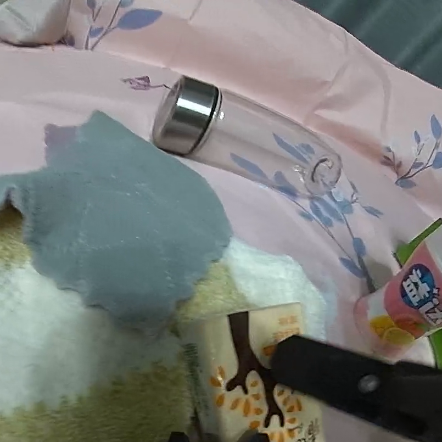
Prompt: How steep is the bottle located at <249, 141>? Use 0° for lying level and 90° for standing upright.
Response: 5 deg

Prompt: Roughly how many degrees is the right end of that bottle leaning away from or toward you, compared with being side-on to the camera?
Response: 32 deg away

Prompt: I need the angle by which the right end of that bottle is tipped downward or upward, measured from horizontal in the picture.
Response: 24 deg down

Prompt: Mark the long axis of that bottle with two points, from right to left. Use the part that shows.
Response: <335, 185> and <159, 107>

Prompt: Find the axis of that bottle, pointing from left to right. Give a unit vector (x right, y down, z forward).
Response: (0.83, 0.24, 0.50)

